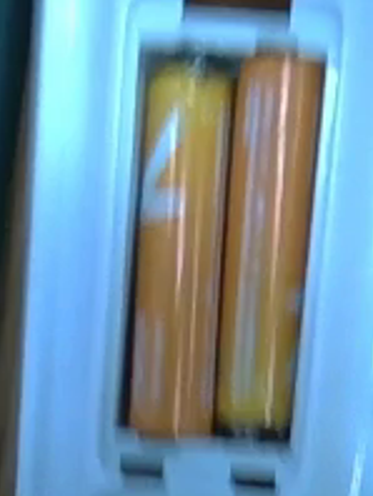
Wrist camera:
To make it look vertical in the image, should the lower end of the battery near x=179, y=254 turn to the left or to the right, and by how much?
turn it to the right by 3 deg
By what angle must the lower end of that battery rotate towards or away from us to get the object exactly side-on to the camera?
turn it away from us by 5 deg
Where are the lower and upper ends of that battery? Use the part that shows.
x=169, y=438 and x=190, y=58
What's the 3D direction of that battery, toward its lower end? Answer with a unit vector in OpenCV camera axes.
x=-0.06, y=0.99, z=-0.09
